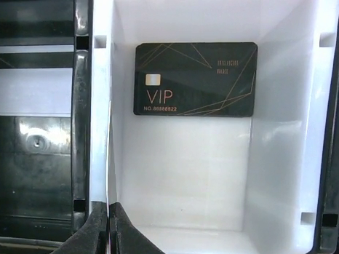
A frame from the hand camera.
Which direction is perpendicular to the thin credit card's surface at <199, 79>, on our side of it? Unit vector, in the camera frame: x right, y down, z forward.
(0.07, -0.04, -1.00)
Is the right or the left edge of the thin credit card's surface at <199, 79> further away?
right
